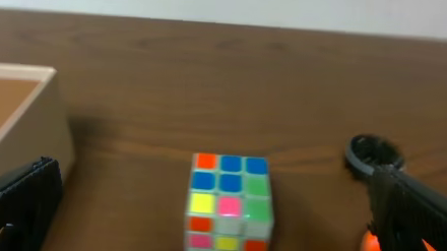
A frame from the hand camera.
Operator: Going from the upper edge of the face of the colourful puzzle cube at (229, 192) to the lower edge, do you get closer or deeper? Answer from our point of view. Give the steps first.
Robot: Normal (right, down, forward): (0.07, -0.75, -0.65)
Result: closer
